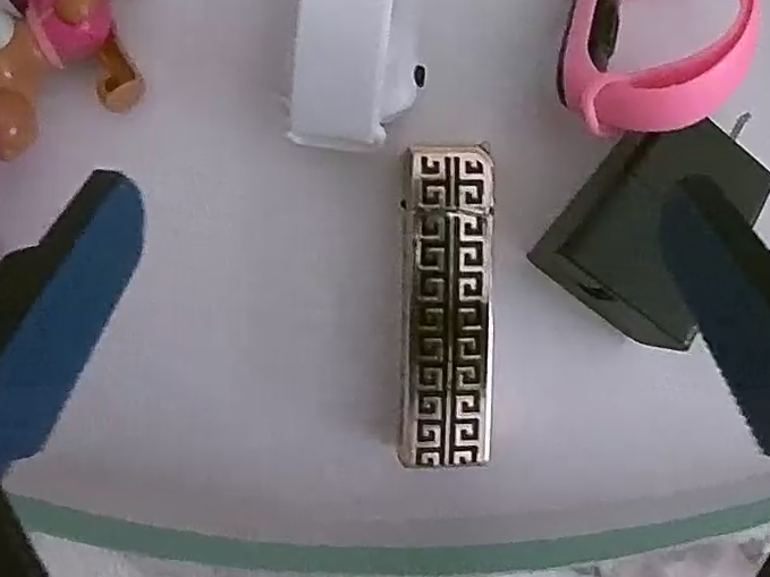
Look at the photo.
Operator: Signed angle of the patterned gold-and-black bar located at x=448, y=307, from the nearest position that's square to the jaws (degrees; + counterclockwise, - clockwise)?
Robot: 1
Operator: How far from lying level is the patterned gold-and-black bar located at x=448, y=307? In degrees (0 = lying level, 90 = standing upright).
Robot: 1 degree
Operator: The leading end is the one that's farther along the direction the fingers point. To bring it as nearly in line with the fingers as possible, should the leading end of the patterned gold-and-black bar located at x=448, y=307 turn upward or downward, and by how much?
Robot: turn it 56 degrees down
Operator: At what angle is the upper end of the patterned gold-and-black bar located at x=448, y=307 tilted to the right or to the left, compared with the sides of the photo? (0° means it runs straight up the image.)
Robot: 0 degrees
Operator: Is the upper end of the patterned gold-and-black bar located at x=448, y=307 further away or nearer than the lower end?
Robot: nearer
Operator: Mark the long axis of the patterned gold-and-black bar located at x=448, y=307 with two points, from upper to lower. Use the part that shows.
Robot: x=445, y=145 and x=448, y=468
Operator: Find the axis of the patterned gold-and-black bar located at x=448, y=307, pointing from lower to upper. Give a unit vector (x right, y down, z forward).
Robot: [0.00, -0.99, -0.10]
